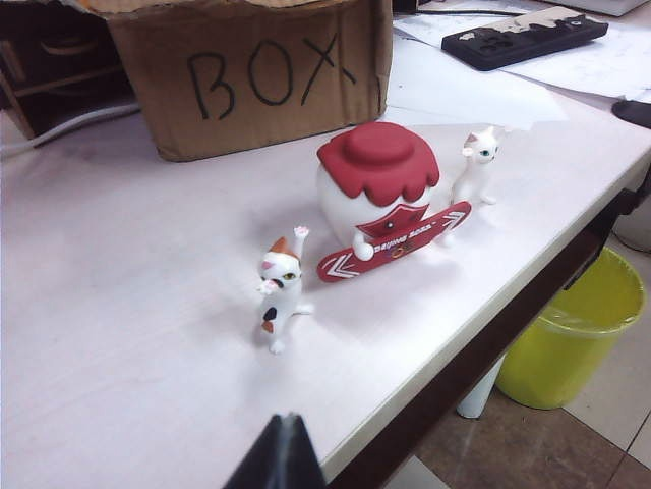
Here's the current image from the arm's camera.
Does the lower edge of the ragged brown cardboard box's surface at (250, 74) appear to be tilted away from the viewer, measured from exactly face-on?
yes
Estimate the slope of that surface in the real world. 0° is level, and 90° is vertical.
89°
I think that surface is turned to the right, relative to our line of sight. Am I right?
yes
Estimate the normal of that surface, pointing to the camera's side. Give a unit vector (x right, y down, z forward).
x=0.33, y=0.61, z=-0.71
